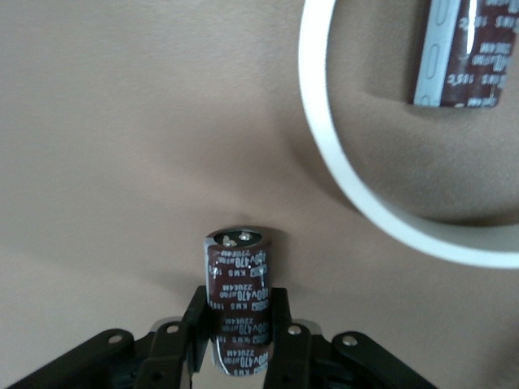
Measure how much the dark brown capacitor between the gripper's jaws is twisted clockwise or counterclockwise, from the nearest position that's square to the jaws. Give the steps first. Ends: upper (237, 227); lower (241, 376)
Axis, lower to upper (right, down, forward): [-0.02, -1.00, -0.06]
Fingers: [0.01, -0.08, 1.00]
Result: 0 deg
